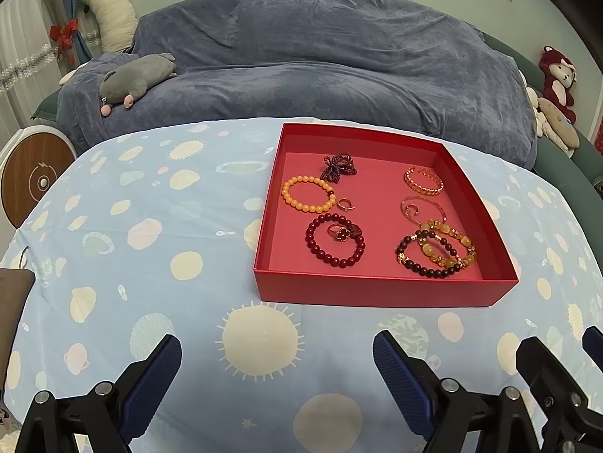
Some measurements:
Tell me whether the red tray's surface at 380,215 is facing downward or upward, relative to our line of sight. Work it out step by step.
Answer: Normal (right, down, forward): [0.03, -0.68, -0.73]
Result: Upward.
